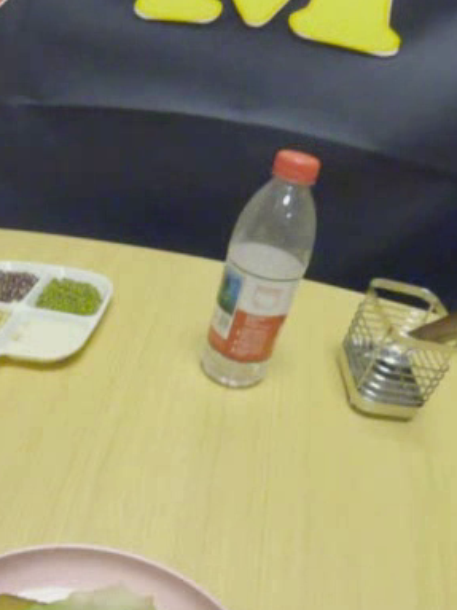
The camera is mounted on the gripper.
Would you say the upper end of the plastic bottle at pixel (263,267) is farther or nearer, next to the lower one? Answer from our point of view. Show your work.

Ends: upper (298,151); lower (227,385)
Axis, lower to upper (right, down, forward): x=0.21, y=-0.88, z=-0.42
Result: nearer

